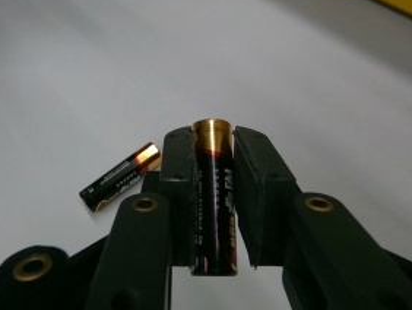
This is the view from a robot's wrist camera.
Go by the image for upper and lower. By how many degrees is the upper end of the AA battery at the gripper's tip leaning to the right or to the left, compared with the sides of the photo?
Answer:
0°
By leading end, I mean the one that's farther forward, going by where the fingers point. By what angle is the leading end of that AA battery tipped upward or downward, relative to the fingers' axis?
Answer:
41° up
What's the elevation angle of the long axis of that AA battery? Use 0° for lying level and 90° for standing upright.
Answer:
0°
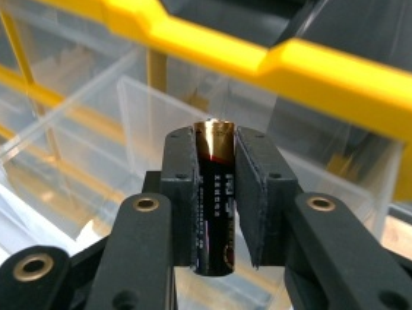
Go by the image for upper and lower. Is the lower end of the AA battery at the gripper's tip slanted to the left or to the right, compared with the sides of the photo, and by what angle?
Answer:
0°
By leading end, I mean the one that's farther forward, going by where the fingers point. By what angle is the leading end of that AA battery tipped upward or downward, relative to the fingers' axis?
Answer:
57° up
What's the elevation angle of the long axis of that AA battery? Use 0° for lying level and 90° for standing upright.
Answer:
30°
